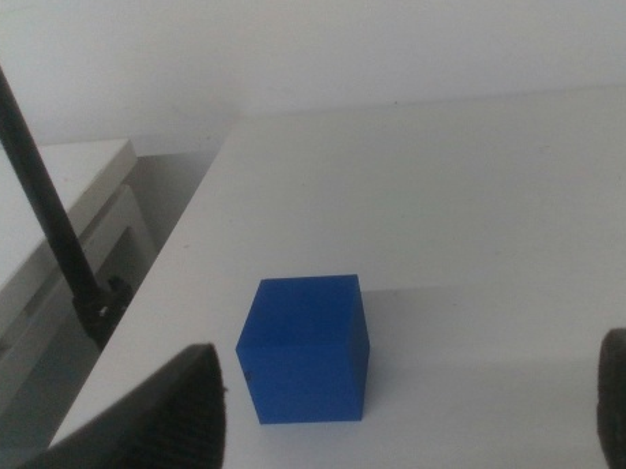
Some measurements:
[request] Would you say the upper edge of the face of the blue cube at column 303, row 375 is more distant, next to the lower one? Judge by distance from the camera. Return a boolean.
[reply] False
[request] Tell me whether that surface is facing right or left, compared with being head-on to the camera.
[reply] Left.
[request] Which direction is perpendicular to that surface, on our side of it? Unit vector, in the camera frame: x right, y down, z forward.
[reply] x=-0.12, y=0.60, z=-0.79
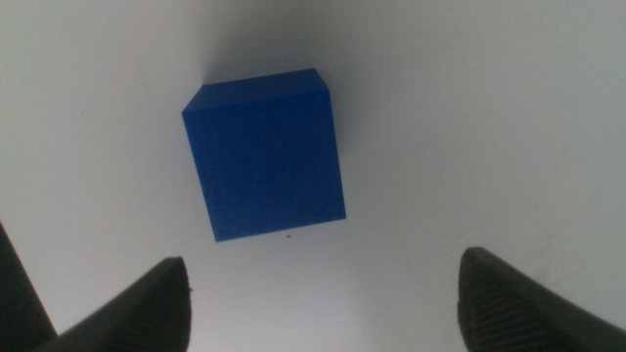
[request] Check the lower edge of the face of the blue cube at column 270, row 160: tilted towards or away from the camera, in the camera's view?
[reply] Away.
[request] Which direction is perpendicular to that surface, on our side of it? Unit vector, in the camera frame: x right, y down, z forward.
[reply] x=0.06, y=0.26, z=-0.96
